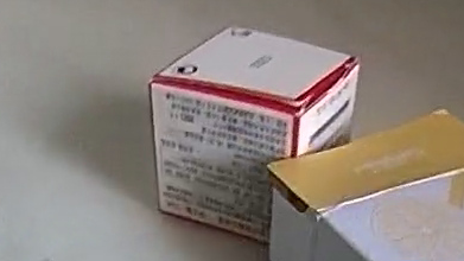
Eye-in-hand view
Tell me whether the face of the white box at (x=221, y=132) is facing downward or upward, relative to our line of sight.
Downward
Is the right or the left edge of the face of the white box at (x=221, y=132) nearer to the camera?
The right edge
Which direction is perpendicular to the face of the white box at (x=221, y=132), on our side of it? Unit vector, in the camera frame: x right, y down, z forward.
x=-0.50, y=0.43, z=-0.75
